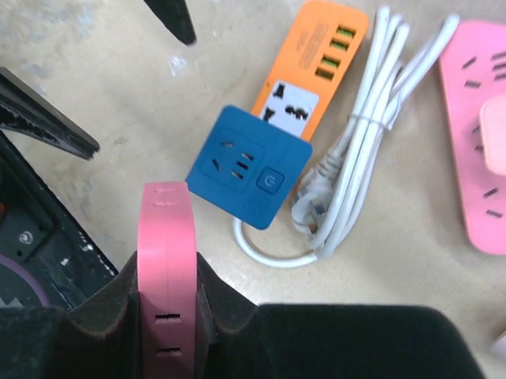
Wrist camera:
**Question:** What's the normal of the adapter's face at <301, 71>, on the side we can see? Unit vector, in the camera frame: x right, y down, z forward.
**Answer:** [-0.11, 0.04, -0.99]

